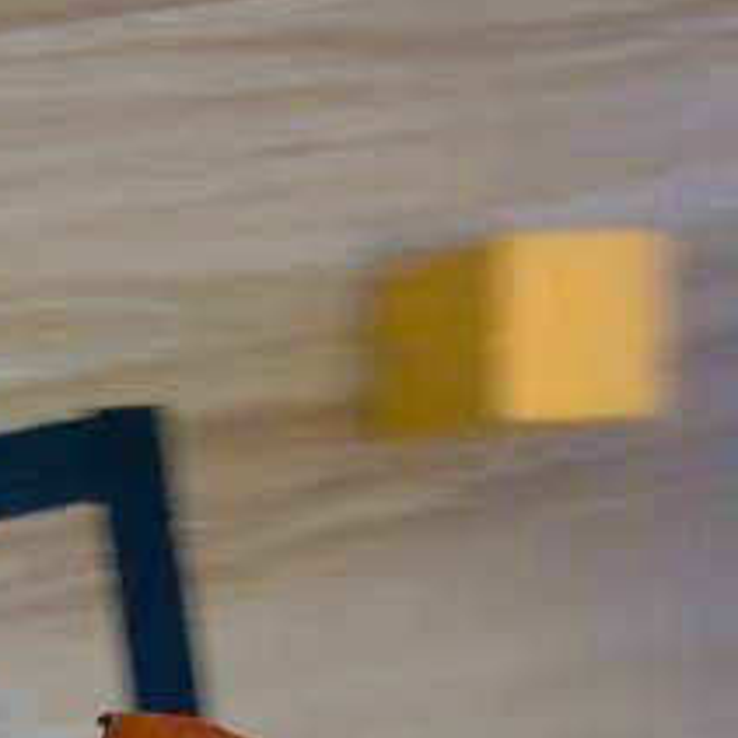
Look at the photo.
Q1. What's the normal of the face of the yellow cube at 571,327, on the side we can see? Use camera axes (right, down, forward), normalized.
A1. x=0.60, y=-0.12, z=-0.79

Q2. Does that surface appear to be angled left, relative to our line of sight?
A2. No

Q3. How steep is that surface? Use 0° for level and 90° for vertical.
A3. 1°

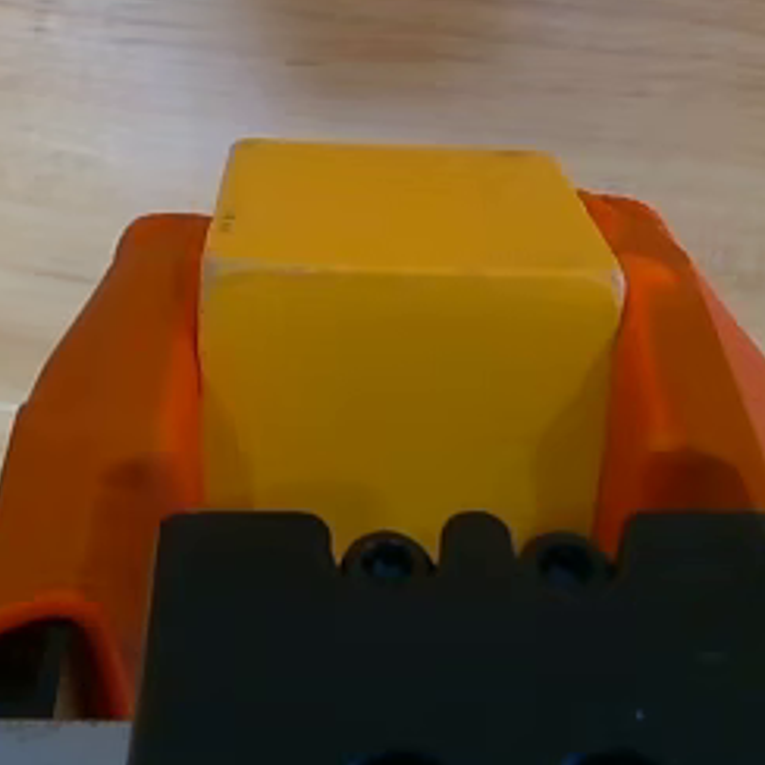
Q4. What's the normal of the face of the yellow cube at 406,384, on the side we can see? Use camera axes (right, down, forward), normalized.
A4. x=0.08, y=0.50, z=-0.86

